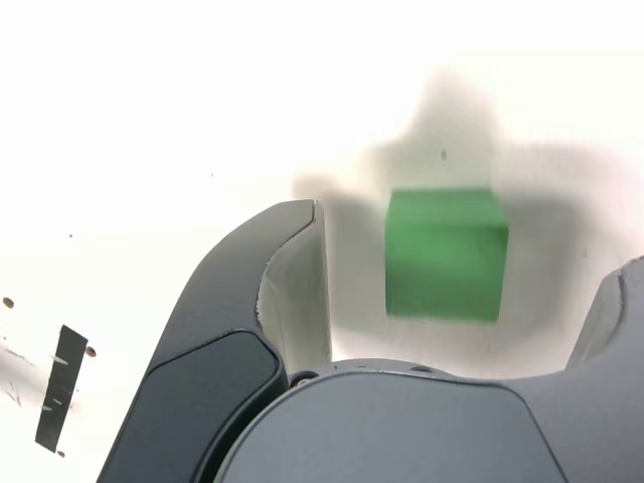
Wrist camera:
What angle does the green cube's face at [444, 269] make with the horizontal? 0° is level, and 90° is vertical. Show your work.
Normal (right, down, forward): [-0.17, 0.31, -0.94]
Up: [-0.23, 0.40, -0.89]
Result: 7 deg
